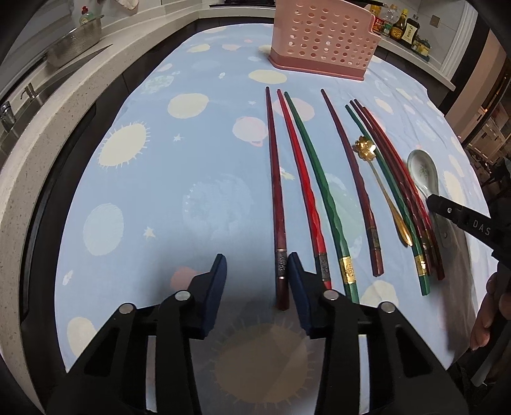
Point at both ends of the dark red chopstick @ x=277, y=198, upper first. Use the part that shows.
x=267, y=86 and x=282, y=310

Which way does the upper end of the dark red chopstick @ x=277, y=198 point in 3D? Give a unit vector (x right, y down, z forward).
(-0.01, -0.90, 0.44)

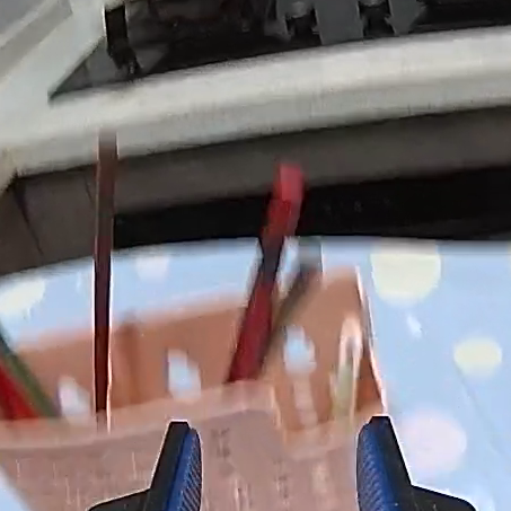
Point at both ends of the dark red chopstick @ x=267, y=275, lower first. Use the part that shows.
x=240, y=384 and x=293, y=165

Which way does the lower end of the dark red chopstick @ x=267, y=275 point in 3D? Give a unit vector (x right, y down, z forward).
(-0.17, 0.76, 0.63)

